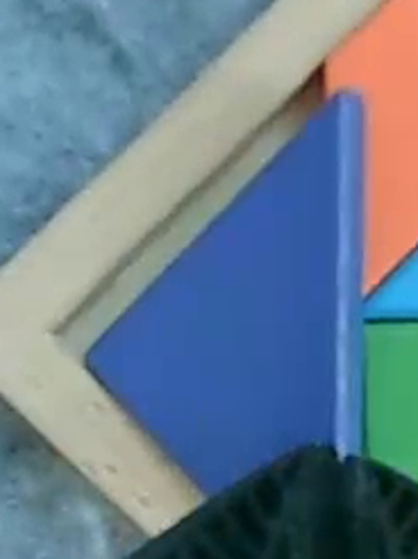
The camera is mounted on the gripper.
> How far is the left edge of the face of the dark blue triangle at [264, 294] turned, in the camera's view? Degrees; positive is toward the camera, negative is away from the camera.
-32
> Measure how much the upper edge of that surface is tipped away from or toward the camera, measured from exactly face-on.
Away from the camera by 1°.
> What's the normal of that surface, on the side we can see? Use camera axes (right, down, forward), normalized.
[-0.57, -0.03, -0.82]
